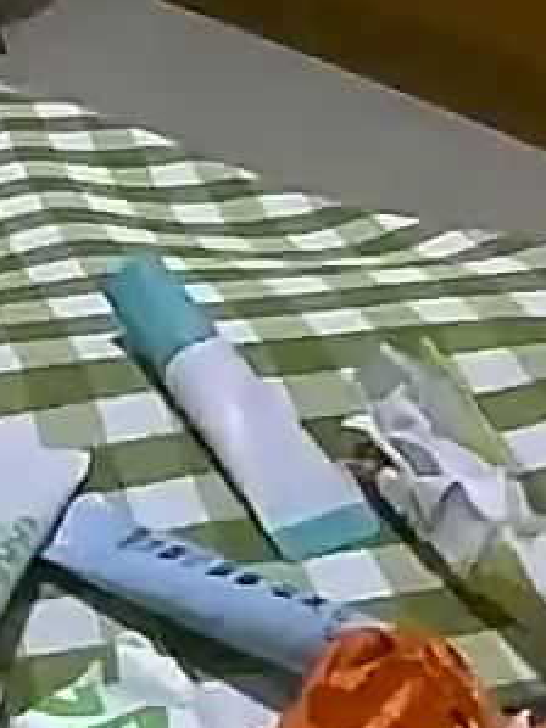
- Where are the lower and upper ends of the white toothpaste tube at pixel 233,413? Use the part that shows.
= 351,560 and 114,266
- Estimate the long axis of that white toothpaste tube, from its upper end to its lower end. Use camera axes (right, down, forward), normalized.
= (0.54, 0.64, -0.55)
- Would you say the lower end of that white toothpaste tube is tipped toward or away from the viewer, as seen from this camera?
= Toward.
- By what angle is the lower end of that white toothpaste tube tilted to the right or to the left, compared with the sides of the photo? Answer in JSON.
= {"direction": "right", "degrees": 39}
